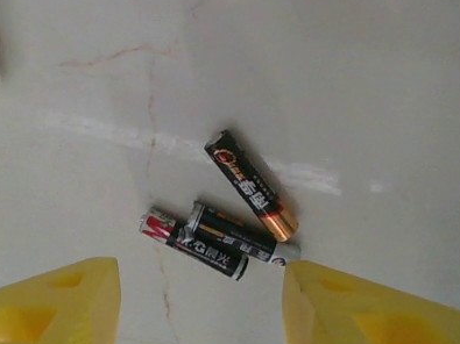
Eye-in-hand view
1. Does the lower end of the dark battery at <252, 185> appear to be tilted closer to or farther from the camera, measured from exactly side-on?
farther
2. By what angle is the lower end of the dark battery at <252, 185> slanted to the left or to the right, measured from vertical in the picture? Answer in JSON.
{"direction": "right", "degrees": 38}
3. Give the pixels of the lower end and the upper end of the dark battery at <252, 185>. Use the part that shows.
<291, 236> and <214, 137>
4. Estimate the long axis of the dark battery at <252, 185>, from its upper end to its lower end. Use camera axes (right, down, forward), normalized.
[0.59, 0.76, 0.29]
